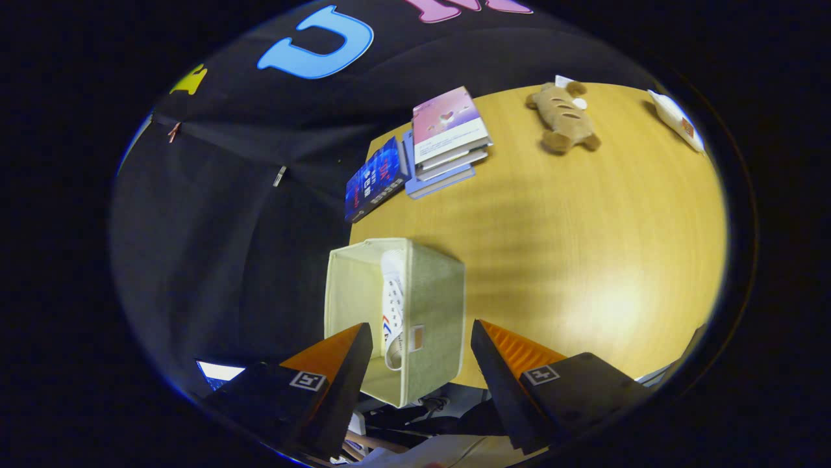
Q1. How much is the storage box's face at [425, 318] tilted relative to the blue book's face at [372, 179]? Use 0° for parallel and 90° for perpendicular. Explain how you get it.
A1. Normal (right, down, forward): x=0.80, y=-0.13, z=-0.58
Other normal: x=-0.71, y=-0.20, z=-0.68
Result: 82 degrees.

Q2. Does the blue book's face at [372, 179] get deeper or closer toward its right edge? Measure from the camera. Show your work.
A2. Normal (right, down, forward): x=-0.71, y=-0.20, z=-0.68
Result: Closer.

